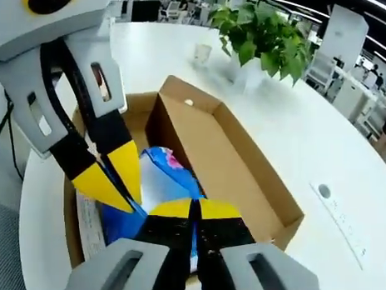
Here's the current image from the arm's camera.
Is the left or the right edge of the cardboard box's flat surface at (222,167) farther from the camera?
the right edge
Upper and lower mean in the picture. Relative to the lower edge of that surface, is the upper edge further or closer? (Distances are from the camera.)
further
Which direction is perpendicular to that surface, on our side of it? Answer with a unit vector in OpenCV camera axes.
(0.62, -0.64, -0.46)
